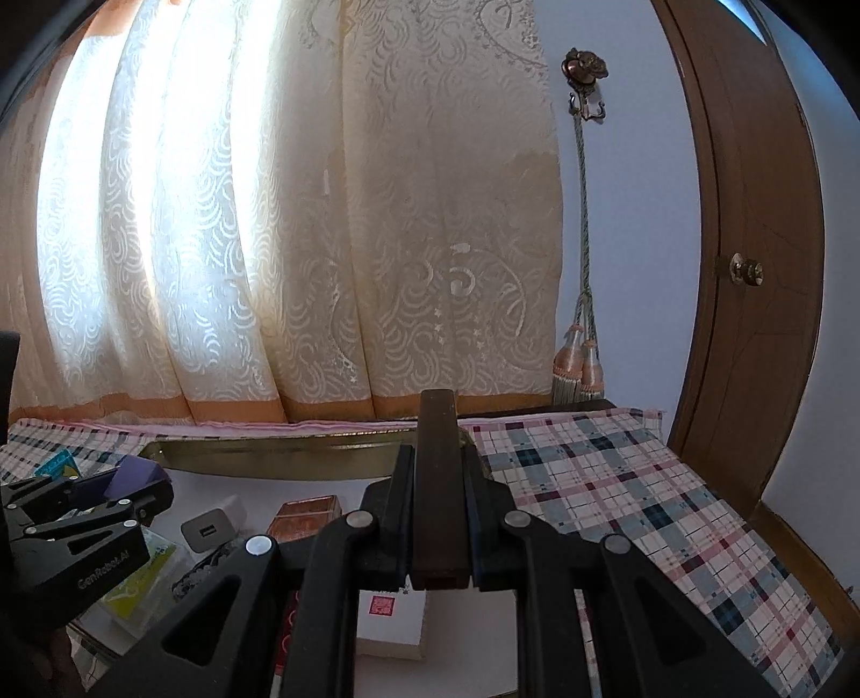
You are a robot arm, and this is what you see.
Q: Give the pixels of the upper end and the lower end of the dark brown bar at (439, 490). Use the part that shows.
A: (438, 389) and (440, 589)
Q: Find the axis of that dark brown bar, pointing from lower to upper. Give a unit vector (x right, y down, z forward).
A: x=0.02, y=-0.38, z=0.92
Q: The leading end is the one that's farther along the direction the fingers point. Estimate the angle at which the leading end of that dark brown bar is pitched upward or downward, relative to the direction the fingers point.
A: Up by 11 degrees.
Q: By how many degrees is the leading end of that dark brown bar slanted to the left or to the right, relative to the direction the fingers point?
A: Right by 1 degree.
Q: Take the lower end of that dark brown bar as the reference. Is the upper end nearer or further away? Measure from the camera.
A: Further away.
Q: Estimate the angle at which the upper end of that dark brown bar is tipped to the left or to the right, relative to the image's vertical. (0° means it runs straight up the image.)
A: 0 degrees.
